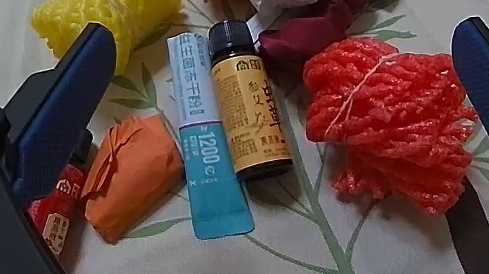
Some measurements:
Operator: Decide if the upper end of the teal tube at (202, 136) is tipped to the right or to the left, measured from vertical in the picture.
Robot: To the left
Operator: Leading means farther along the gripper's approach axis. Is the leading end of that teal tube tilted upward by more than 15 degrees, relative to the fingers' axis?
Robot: Yes
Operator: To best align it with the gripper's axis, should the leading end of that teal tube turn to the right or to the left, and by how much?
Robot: Turn it to the right by 15 degrees
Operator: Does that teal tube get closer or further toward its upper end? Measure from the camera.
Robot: Further
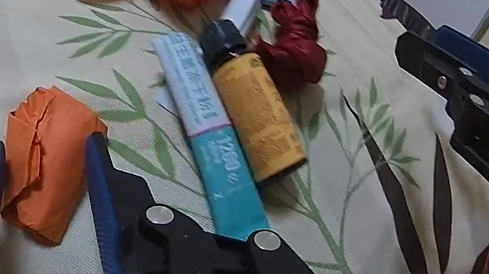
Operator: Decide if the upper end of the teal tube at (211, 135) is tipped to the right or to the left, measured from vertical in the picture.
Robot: To the left
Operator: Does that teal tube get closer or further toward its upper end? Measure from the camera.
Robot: Further
